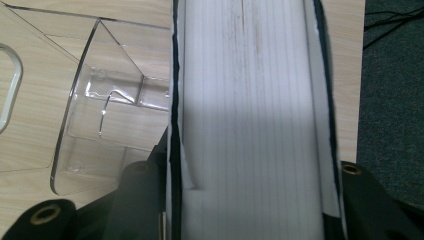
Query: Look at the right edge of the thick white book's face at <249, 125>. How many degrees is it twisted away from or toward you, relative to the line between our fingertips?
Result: Toward by 3 deg.
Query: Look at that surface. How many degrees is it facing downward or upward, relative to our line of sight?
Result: Up by 6 deg.
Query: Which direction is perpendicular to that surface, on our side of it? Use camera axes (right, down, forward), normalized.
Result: [-0.05, -0.13, -0.99]
